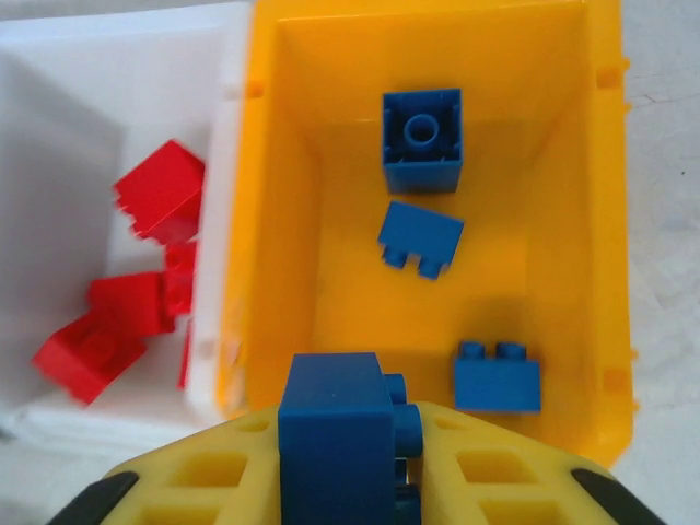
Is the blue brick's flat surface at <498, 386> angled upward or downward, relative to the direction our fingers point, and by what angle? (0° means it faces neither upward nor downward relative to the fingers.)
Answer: up by 35°
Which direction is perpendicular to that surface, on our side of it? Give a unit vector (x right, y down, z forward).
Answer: x=-0.18, y=-0.15, z=-0.97
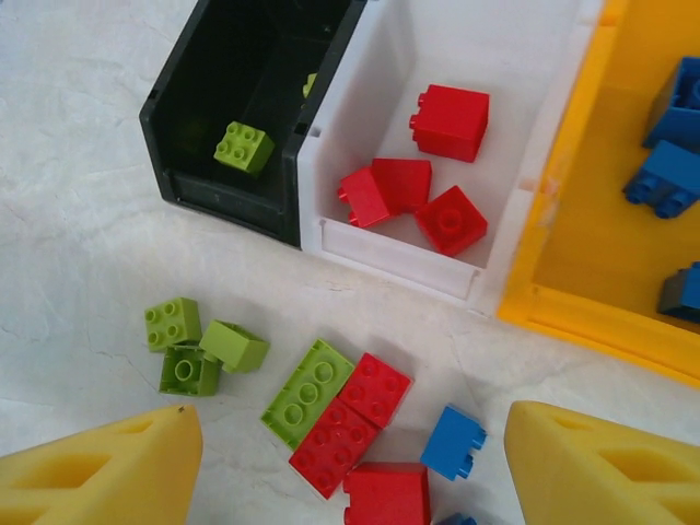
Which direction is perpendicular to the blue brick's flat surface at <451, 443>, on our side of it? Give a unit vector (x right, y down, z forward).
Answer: x=-0.30, y=-0.25, z=-0.92
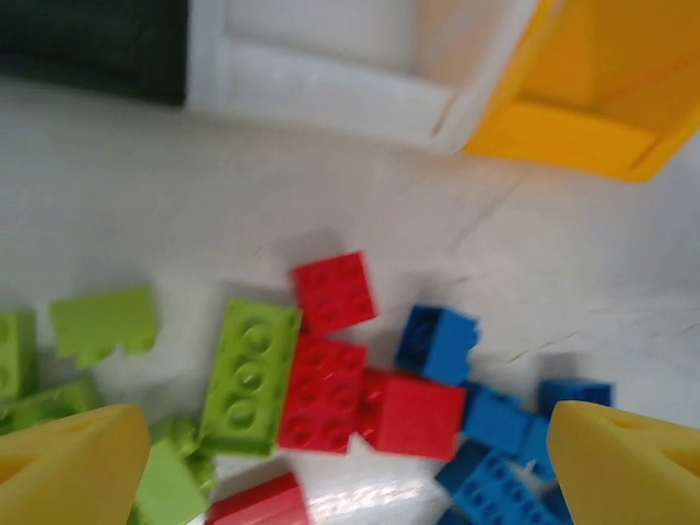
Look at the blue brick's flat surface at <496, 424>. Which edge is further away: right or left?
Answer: right
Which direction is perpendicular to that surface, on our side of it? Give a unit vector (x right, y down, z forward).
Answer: x=0.31, y=-0.07, z=-0.95
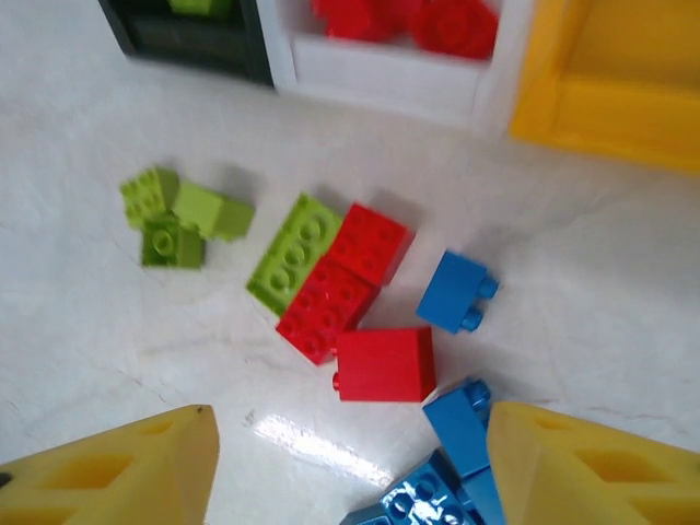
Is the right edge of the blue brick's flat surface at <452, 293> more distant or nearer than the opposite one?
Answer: nearer
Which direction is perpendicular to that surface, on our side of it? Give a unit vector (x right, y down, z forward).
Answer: x=-0.39, y=-0.08, z=-0.92
